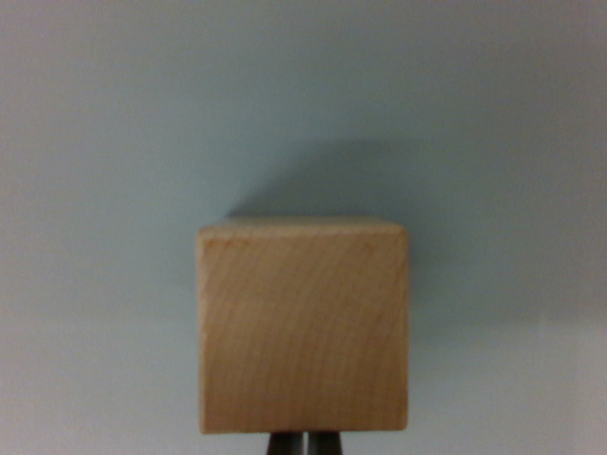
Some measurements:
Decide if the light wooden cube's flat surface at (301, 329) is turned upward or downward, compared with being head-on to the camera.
Downward.
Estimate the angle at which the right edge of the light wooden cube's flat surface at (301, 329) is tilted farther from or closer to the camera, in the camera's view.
0°.
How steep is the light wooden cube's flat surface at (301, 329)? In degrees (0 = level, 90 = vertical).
2°.
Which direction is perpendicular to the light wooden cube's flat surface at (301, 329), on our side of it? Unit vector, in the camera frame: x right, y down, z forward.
x=0.00, y=0.08, z=-1.00
